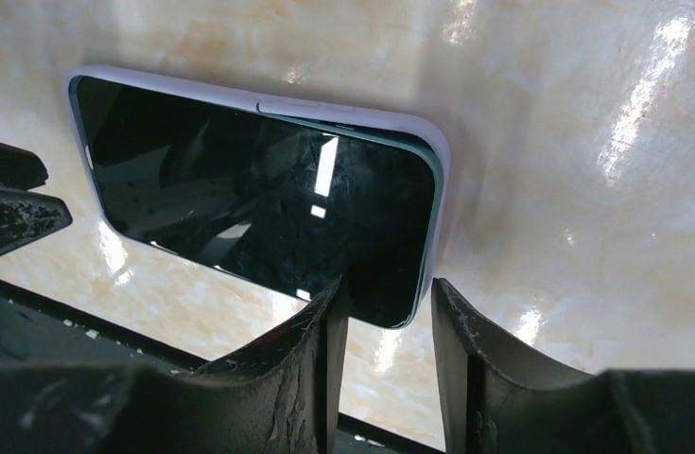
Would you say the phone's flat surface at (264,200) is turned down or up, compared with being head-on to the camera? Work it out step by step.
Normal (right, down, forward): x=-0.42, y=0.42, z=-0.80
Result: down
